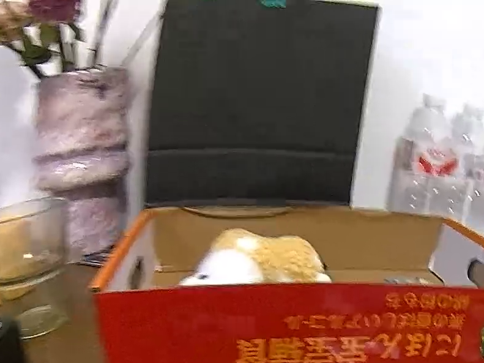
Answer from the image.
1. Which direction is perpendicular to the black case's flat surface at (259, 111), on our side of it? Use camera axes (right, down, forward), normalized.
[0.00, 0.13, -0.99]
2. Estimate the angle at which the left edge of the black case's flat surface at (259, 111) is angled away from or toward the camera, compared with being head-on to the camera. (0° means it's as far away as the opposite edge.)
2° toward the camera
